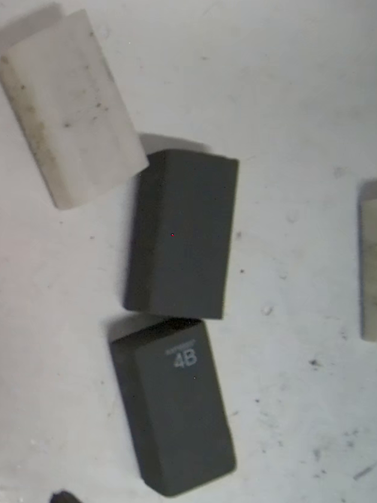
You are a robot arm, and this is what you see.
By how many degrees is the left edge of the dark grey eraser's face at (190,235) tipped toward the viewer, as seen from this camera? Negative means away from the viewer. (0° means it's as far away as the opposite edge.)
44
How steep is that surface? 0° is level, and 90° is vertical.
2°
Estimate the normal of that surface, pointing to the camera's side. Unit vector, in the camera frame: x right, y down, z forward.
(0.70, 0.01, -0.72)
